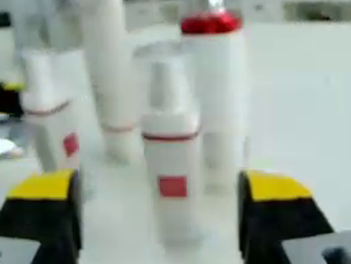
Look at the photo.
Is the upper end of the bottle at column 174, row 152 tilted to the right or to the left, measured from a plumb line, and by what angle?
1 degree right.
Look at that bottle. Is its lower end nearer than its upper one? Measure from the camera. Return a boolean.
False
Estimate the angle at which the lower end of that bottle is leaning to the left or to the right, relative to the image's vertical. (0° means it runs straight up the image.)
5 degrees right.
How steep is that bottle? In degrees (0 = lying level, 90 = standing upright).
84 degrees.
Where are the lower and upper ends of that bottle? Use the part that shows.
column 181, row 246 and column 165, row 56
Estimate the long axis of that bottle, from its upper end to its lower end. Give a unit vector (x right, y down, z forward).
[0.08, 0.91, 0.41]
